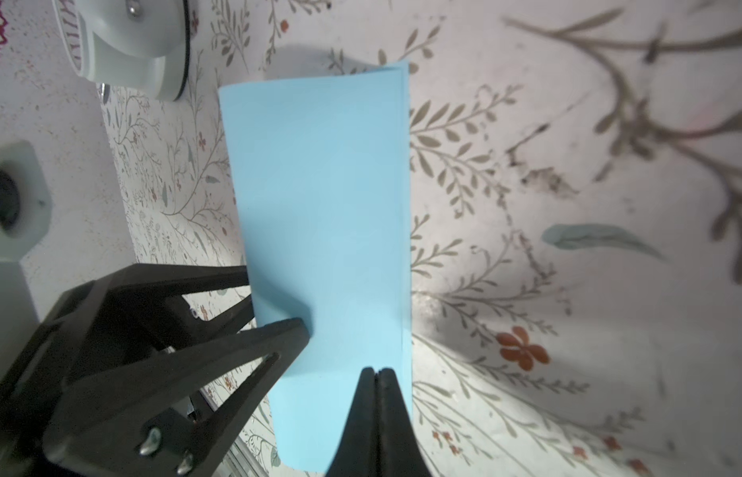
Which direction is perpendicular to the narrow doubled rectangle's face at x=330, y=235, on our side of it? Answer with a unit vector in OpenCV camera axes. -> [-0.32, 0.26, -0.91]
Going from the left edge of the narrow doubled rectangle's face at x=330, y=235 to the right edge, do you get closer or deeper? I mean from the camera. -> Closer
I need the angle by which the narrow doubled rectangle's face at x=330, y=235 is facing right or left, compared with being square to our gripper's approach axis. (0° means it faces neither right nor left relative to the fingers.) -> Left by 17°
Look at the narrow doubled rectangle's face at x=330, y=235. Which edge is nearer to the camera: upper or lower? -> Upper
